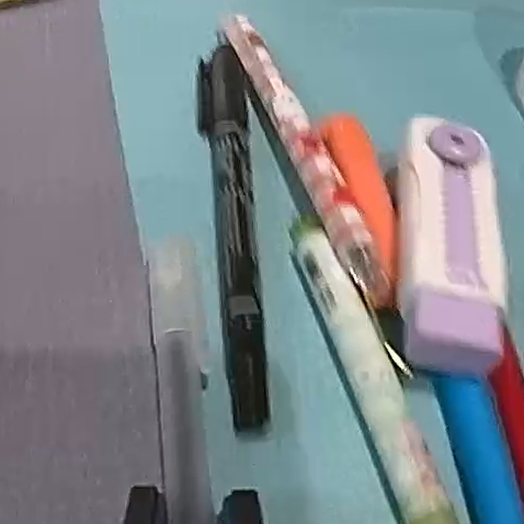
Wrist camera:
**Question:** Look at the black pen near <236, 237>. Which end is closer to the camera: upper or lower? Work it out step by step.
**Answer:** Ends: upper <219, 44>; lower <250, 430>
Axis, lower to upper (right, down, forward): [-0.08, -0.78, 0.62]
Result: the lower end

